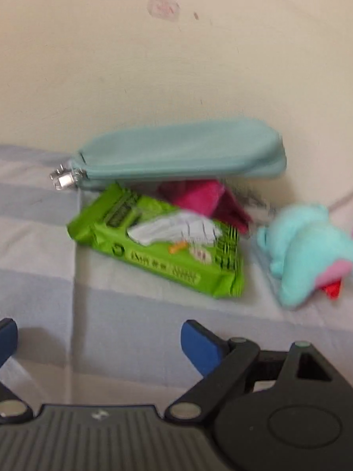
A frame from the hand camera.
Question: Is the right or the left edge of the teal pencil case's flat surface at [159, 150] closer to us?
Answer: The right edge

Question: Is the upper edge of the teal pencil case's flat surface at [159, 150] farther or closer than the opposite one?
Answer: Farther

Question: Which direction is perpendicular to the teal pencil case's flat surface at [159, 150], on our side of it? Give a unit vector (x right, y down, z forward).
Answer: (-0.10, -0.70, -0.71)

